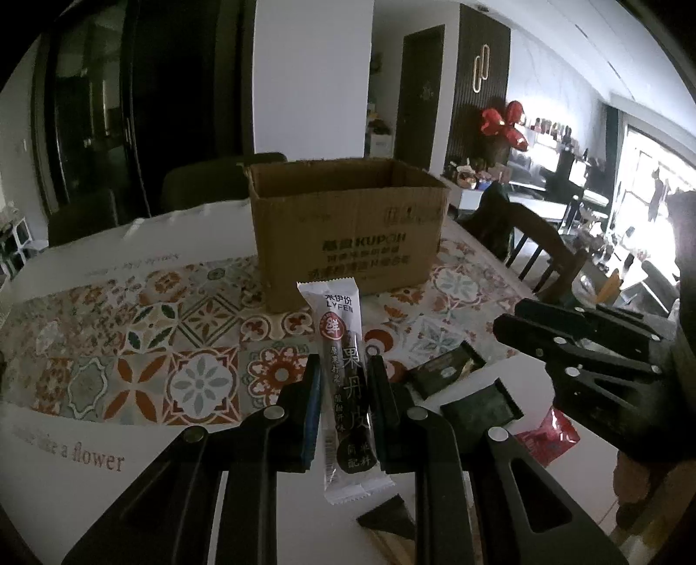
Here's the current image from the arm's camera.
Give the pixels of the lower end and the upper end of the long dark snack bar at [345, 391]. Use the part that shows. [354, 501] and [336, 279]
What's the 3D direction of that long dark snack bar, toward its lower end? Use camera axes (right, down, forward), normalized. x=0.08, y=0.90, z=-0.43
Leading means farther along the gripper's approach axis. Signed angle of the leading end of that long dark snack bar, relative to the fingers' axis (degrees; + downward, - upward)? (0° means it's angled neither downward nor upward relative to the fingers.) -52
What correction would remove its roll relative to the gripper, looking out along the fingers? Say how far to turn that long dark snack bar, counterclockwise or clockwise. turn it CW by 6°
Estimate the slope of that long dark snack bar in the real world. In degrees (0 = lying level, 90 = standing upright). 26°
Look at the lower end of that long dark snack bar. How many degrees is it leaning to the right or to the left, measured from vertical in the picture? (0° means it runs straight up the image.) right by 5°
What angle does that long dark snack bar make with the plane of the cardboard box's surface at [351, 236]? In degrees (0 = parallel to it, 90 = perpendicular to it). 63°
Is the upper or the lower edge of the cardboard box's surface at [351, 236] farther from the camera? lower
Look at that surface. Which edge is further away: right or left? right
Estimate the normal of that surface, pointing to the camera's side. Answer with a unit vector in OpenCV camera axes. x=0.34, y=0.62, z=-0.71
